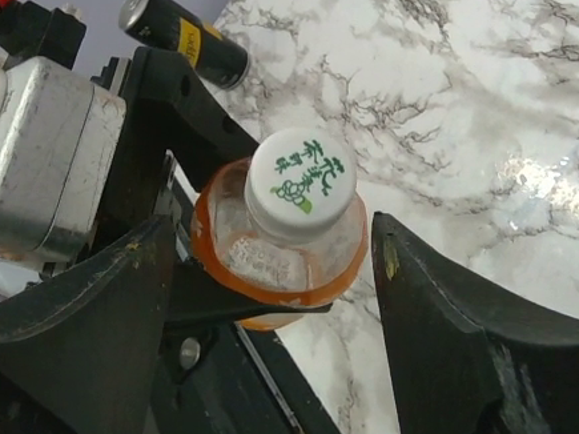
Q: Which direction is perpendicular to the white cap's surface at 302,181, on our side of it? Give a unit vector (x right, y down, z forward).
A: (0.05, -0.21, -0.98)
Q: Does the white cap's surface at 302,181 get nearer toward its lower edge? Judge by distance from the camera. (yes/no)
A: yes
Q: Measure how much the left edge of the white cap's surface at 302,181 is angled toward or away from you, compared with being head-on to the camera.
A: toward by 5°
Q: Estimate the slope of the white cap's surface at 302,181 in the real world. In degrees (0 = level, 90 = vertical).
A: 47°
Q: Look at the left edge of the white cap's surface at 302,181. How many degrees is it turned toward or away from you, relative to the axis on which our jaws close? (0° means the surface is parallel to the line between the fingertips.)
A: toward by 4°
